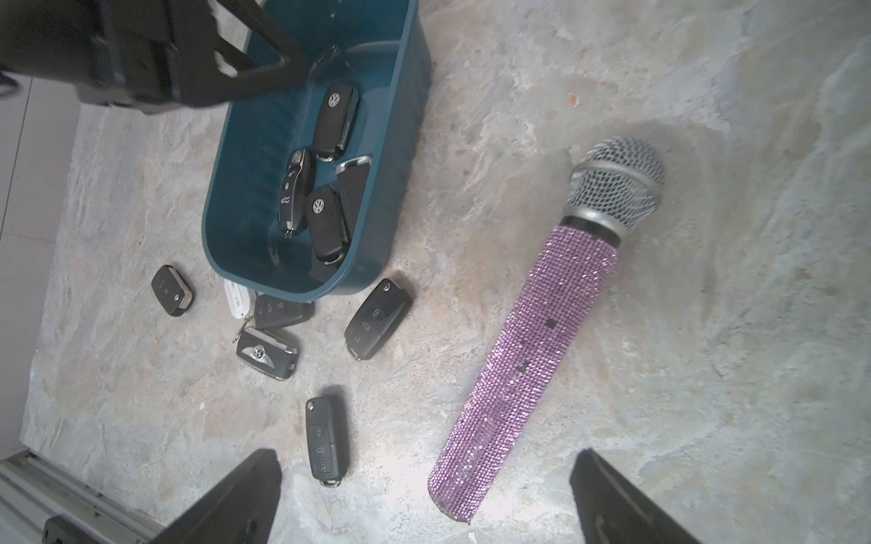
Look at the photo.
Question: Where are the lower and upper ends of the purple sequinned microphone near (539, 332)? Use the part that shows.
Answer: (444, 513) and (639, 139)

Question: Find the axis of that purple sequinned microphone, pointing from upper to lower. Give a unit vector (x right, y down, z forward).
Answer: (-0.44, 0.89, 0.09)

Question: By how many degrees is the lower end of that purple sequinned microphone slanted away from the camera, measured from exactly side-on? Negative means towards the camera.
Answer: 7

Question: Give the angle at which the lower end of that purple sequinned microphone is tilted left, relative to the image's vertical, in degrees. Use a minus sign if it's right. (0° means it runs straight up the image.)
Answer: 28

